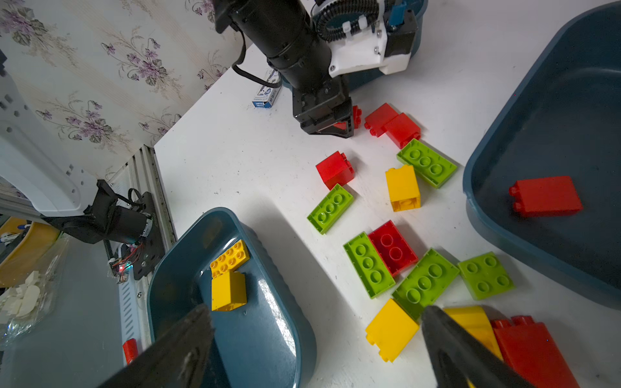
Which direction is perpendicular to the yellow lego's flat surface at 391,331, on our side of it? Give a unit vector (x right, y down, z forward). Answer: [-0.42, -0.41, -0.81]
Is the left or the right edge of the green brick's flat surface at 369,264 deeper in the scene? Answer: Left
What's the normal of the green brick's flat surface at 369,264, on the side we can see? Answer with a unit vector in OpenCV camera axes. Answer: [-0.47, -0.38, -0.80]
